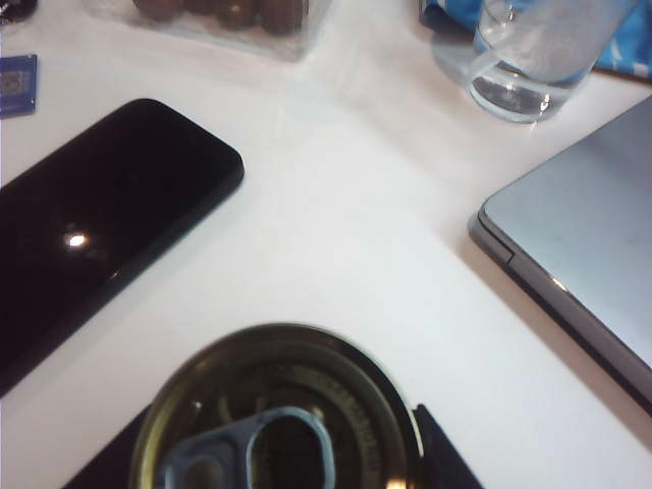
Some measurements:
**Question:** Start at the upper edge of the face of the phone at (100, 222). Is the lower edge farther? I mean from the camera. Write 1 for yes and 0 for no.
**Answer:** 0

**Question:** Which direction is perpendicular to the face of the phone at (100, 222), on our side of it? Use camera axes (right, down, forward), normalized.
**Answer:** x=0.01, y=-0.53, z=-0.85

